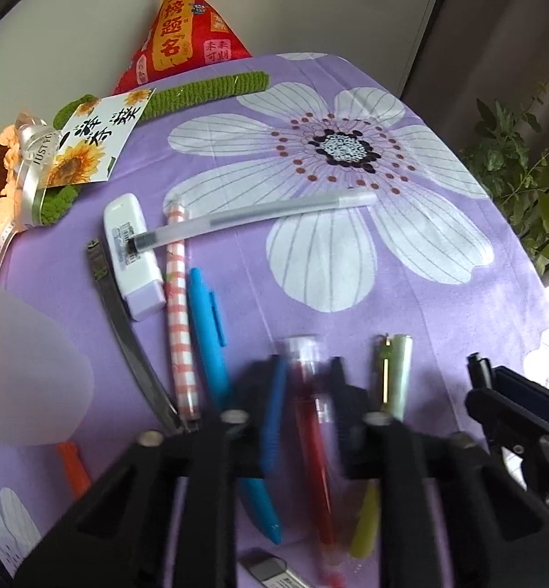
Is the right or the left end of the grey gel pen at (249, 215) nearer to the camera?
Left.

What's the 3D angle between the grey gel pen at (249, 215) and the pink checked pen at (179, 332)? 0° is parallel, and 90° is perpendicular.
79°.

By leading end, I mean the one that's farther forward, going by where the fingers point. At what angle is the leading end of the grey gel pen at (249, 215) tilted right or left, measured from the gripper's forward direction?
64° right.

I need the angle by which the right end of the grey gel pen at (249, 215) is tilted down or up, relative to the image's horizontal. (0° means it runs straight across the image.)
12° up.

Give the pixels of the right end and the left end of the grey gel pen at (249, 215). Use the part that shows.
(376, 195) and (125, 247)

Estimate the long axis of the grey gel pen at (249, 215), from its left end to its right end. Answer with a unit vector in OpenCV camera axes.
(0.92, -0.27, 0.27)

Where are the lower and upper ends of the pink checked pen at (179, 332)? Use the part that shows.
(191, 422) and (176, 240)

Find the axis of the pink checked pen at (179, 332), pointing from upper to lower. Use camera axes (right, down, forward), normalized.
(0.17, 0.92, -0.35)

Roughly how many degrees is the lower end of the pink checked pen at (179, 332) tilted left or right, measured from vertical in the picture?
5° right.

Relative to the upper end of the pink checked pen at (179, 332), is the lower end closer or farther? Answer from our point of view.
Closer.

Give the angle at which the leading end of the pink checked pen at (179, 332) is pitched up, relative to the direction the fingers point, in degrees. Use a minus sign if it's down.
55

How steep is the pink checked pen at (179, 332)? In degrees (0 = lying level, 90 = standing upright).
0°.

